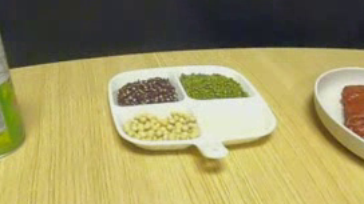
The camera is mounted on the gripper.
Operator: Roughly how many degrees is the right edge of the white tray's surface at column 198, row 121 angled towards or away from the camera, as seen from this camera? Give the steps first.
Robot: Normal (right, down, forward): [0.00, -0.85, -0.52]
Result: away by 3°
